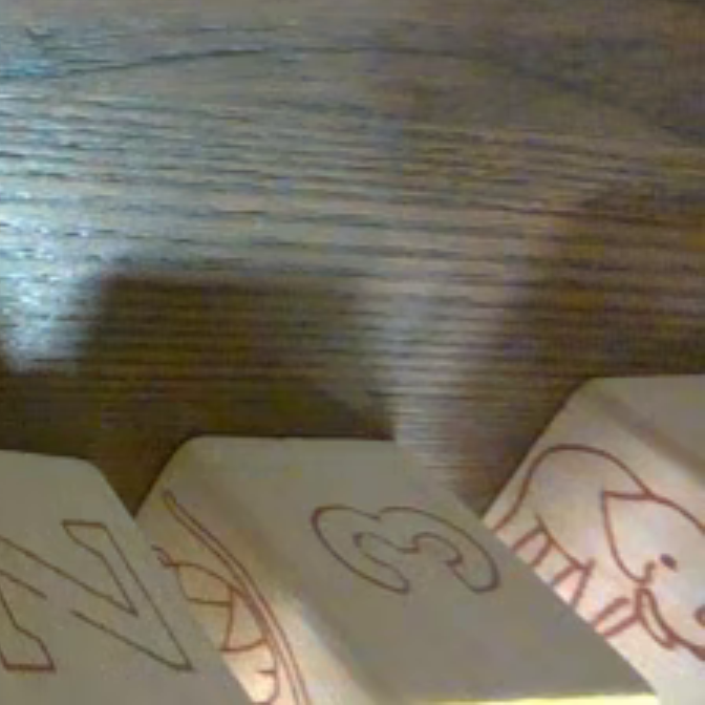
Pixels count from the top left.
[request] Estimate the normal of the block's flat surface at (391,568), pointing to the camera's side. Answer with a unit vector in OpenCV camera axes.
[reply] [0.46, -0.77, -0.45]
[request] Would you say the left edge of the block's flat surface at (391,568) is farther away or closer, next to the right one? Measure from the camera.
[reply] closer
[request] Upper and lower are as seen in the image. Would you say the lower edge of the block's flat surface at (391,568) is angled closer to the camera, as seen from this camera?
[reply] yes
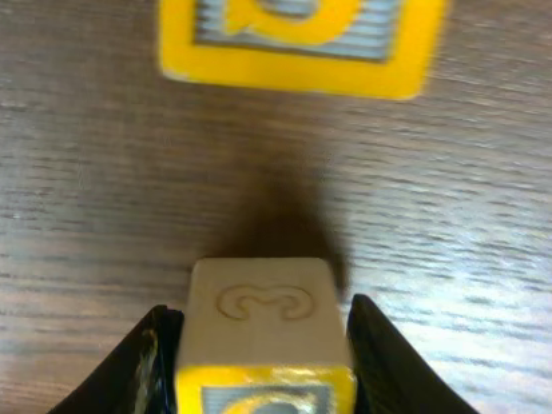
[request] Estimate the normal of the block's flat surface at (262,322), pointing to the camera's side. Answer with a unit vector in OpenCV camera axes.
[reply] [0.03, -0.85, -0.52]
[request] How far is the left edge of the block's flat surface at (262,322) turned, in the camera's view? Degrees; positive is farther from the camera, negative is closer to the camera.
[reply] -1
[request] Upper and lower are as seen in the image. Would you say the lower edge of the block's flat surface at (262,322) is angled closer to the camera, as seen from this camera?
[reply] yes
